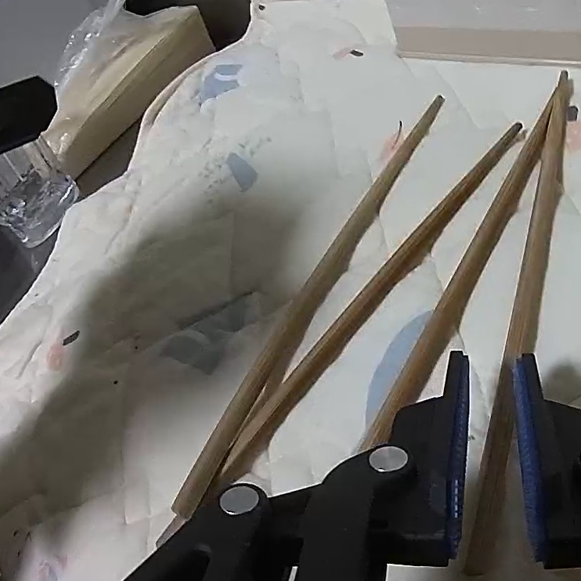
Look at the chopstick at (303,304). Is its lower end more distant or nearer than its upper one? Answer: Nearer
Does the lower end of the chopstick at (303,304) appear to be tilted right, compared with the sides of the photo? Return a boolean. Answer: False
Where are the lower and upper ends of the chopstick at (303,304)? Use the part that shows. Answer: (183,518) and (445,99)
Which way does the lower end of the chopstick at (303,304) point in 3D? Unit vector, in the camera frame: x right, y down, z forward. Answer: [-0.53, 0.77, -0.36]
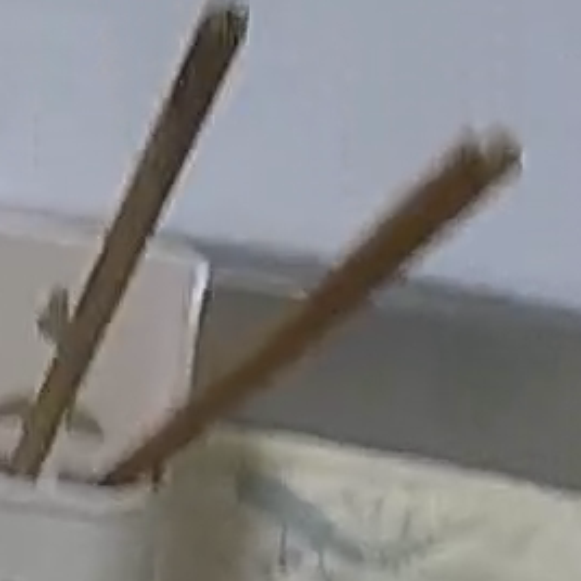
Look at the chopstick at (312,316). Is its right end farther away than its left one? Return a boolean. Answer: False
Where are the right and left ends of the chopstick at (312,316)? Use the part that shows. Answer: (510,135) and (109,492)
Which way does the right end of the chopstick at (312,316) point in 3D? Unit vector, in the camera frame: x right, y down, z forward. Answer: [0.57, -0.52, -0.63]
